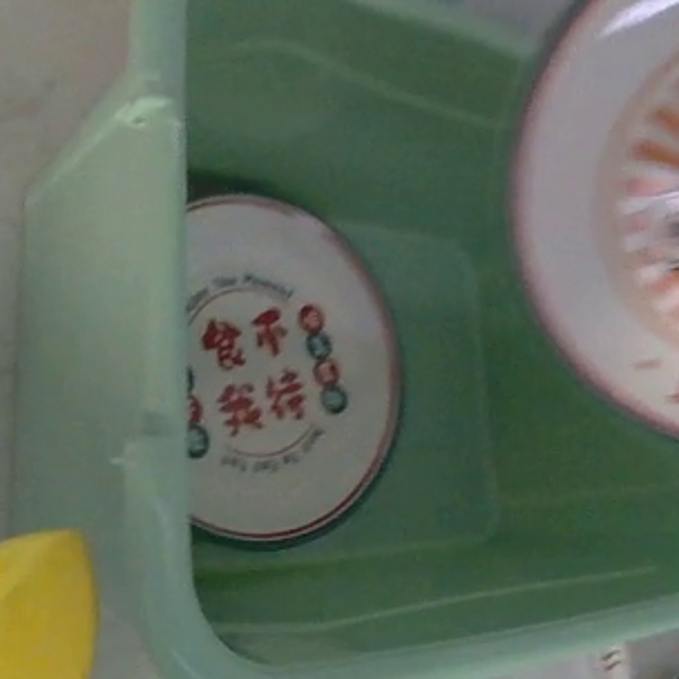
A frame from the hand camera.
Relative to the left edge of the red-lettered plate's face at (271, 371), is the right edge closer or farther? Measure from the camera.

farther

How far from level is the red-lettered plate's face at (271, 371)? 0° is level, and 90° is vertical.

2 degrees

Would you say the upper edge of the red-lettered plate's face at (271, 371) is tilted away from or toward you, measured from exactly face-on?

away

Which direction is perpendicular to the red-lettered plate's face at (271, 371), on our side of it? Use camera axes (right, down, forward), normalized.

(0.59, -0.22, -0.78)

